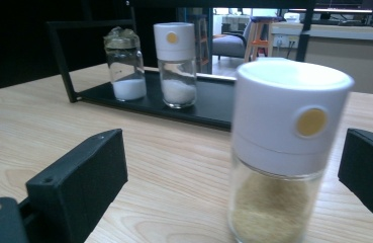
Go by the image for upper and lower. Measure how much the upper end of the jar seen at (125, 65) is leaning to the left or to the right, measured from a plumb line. 0 degrees.
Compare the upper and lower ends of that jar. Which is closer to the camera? Upper.
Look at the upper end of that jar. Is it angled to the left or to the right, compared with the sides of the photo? Left.
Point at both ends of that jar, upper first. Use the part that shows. (119, 27) and (131, 99)
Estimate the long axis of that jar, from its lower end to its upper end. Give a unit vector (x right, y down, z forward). [-0.04, -0.90, -0.43]
